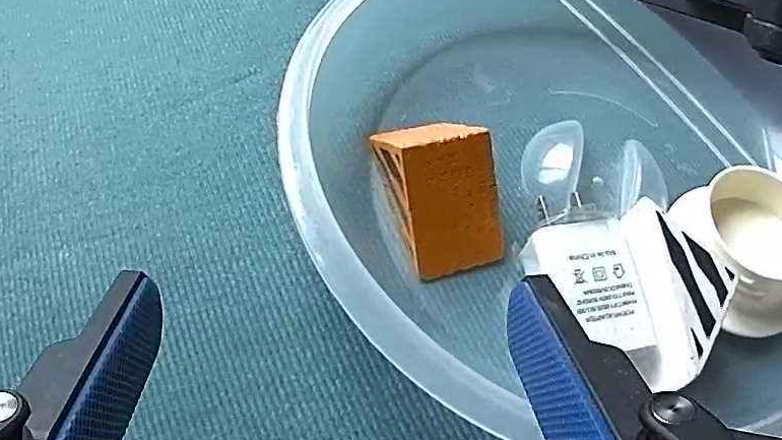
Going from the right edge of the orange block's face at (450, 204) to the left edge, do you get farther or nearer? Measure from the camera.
Nearer.

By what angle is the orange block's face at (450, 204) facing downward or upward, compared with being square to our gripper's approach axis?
15 degrees up.

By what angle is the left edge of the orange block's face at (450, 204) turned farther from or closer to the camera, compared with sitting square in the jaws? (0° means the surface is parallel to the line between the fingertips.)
8 degrees closer.

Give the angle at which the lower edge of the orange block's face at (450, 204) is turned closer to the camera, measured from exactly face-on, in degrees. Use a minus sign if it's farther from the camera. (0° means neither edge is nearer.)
-9

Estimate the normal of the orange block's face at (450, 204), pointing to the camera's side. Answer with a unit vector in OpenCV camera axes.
(0.25, 0.17, -0.95)

